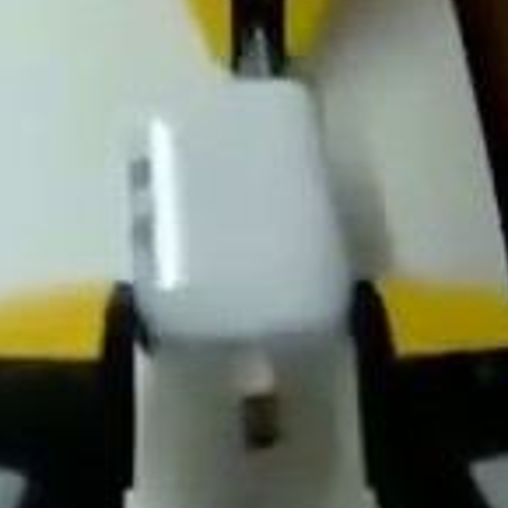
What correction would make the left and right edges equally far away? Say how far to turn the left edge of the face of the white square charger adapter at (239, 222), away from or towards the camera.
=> turn it towards the camera by 1°
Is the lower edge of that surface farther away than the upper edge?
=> nope
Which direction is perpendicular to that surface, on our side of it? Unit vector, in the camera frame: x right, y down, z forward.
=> (0.00, -0.34, -0.94)
